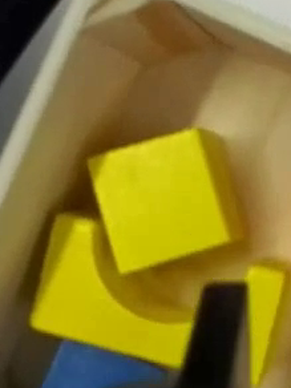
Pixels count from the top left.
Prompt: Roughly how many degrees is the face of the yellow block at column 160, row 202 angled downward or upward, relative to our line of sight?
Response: Downward by 2°

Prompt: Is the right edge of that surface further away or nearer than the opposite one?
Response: Nearer

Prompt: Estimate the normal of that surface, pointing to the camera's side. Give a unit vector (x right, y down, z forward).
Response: (-0.24, 0.02, -0.97)

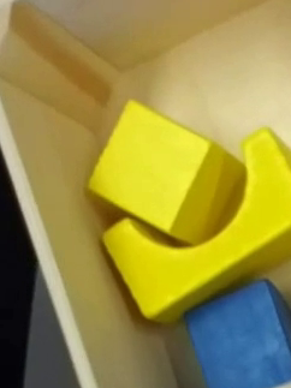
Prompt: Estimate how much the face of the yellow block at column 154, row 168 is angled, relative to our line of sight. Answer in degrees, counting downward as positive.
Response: -9

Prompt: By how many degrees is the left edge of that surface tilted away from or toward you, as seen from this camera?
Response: Away from me by 25°

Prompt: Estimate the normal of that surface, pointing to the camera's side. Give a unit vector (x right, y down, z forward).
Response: (-0.43, -0.11, -0.89)

